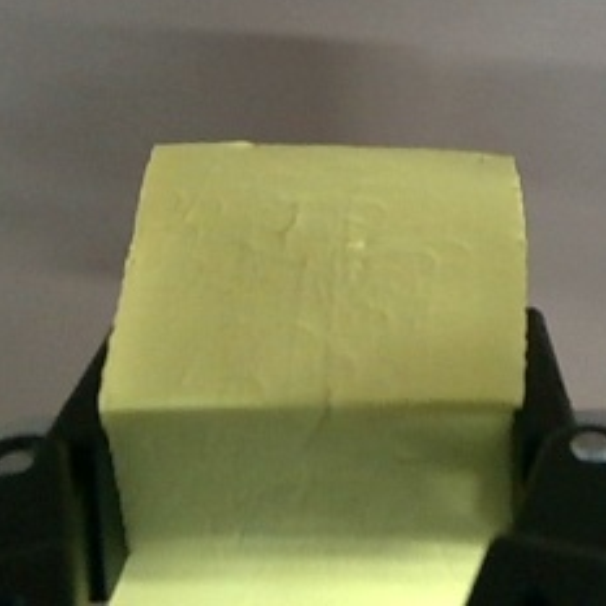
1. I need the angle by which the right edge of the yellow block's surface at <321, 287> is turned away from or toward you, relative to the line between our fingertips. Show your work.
Normal (right, down, forward): [-0.04, -0.47, -0.88]
Line between the fingertips: [1.00, 0.00, -0.08]
Result: 2 deg away from me
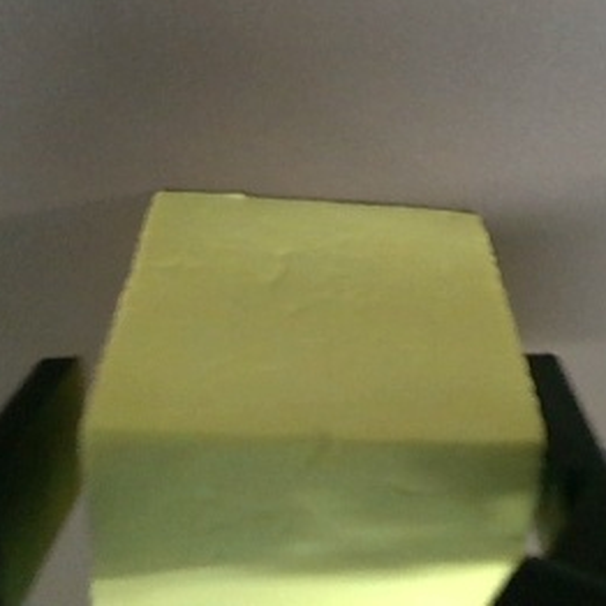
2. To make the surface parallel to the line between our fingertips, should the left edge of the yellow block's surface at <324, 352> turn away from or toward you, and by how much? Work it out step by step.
Normal (right, down, forward): [0.07, -0.77, -0.63]
Line between the fingertips: [1.00, -0.01, -0.06]
Result: turn it 6 deg away from me
